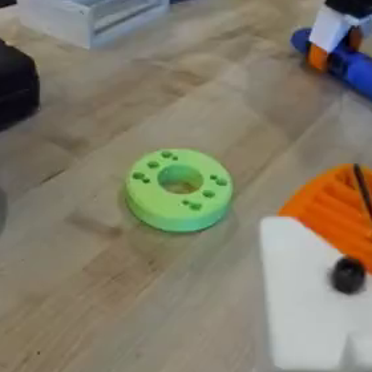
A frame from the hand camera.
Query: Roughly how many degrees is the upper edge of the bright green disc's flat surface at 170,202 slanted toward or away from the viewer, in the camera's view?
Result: 46° away.
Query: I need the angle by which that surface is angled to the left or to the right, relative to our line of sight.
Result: 5° right.
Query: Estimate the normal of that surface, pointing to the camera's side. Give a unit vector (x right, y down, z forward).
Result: (0.08, -0.74, -0.67)
